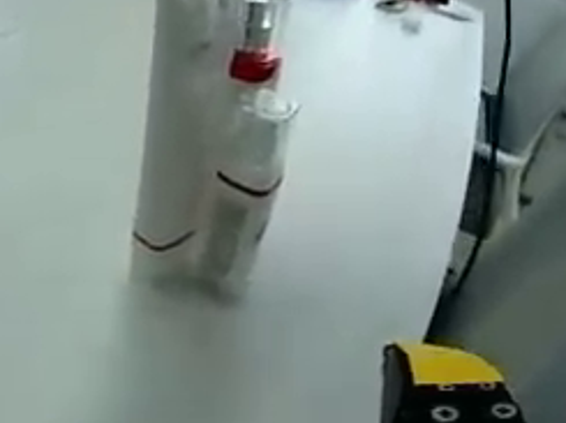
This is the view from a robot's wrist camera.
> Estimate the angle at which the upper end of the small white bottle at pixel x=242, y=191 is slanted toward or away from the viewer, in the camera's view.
Toward by 35 deg.
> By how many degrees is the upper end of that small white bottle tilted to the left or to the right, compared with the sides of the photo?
Right by 15 deg.
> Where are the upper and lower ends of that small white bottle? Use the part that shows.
x=267, y=90 and x=213, y=290
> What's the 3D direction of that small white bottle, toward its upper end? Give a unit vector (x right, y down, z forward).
(0.26, -0.78, -0.57)
